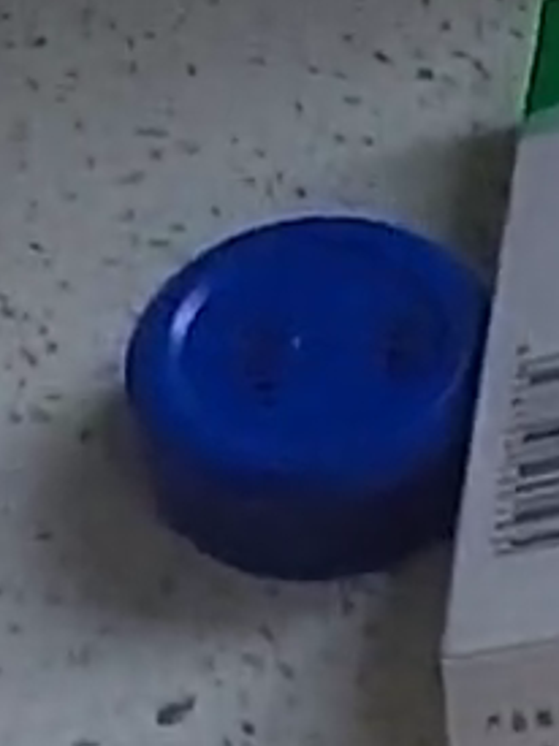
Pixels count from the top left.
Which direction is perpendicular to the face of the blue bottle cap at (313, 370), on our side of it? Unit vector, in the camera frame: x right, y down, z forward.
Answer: x=-0.11, y=-0.61, z=-0.78
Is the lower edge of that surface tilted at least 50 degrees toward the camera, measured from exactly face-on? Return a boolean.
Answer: false
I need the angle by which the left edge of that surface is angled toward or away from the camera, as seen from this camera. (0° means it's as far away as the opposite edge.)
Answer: 6 degrees away from the camera
